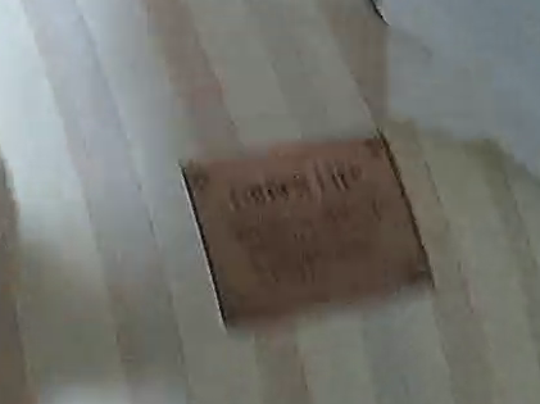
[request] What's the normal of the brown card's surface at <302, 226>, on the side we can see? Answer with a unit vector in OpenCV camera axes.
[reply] (0.28, -0.37, -0.89)
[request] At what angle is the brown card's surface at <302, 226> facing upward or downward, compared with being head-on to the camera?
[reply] up by 21°
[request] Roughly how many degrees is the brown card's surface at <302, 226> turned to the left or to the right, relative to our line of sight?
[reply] right by 20°
